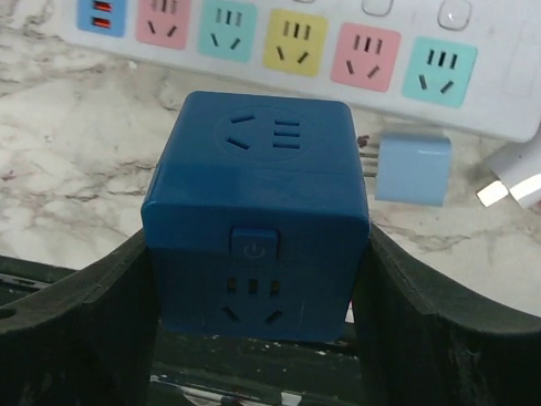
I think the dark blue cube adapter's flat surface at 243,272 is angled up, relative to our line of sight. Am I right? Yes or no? No
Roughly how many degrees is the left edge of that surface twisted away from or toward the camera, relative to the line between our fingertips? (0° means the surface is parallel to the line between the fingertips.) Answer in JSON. {"direction": "away", "degrees": 1}
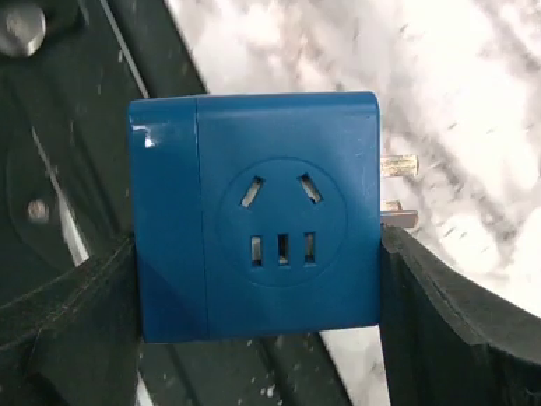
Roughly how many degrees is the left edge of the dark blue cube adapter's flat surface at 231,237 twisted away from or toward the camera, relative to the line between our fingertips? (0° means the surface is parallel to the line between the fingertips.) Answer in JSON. {"direction": "toward", "degrees": 7}
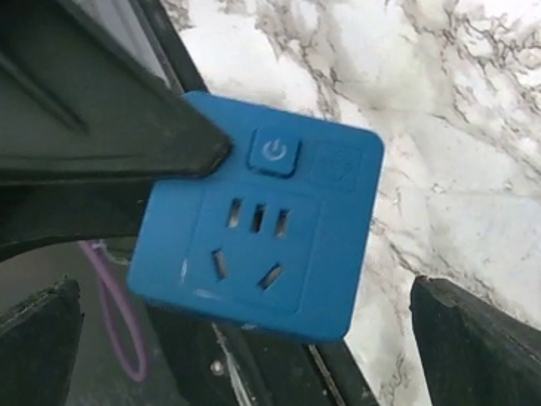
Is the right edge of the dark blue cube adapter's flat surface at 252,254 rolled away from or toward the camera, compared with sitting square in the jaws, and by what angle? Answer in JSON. {"direction": "away", "degrees": 1}
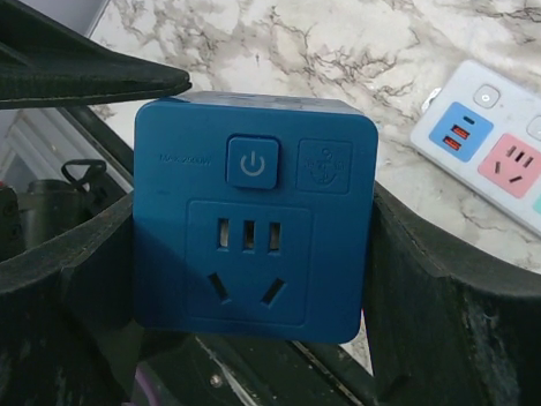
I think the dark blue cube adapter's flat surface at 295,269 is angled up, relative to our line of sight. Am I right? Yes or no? No
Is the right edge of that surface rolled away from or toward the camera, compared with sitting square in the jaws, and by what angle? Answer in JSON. {"direction": "toward", "degrees": 1}
